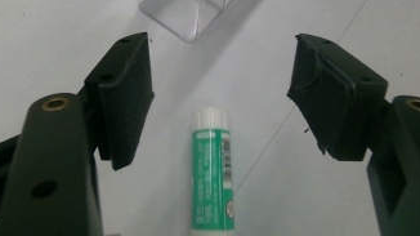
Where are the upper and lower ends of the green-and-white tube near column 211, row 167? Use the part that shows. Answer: column 210, row 107 and column 212, row 235
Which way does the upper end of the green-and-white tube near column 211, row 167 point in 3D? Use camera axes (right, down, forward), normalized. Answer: (-0.02, -0.96, 0.29)
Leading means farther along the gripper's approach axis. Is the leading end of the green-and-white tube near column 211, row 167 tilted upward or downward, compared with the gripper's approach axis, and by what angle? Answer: Upward by 48°
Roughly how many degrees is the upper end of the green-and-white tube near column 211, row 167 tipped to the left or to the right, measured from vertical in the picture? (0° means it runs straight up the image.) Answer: To the left by 1°
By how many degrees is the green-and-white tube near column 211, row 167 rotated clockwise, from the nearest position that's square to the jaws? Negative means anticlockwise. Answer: -1
